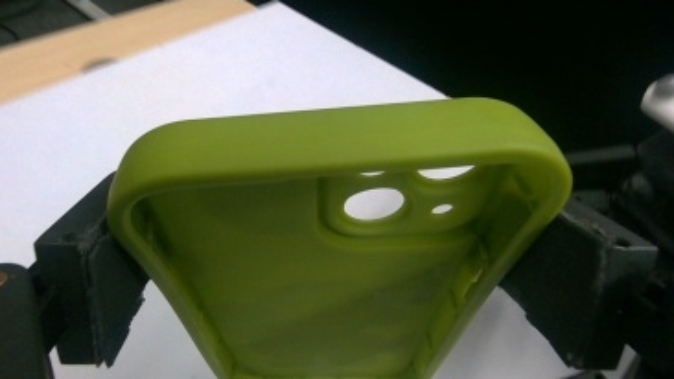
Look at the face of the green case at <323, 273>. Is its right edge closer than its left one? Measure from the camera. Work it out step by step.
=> Normal (right, down, forward): x=0.15, y=0.72, z=-0.68
Result: No
